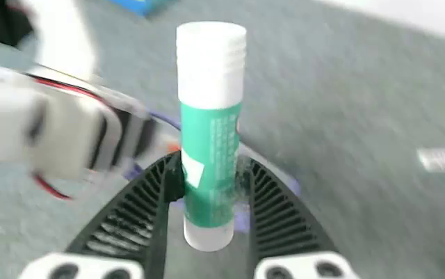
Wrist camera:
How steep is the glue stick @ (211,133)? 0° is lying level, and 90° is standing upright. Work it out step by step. Ends: upper (214,21); lower (209,251)
Axis, lower to upper (right, down, forward): x=0.03, y=-0.87, z=-0.48
Up: x=-0.21, y=-0.45, z=-0.87
Result: 54°
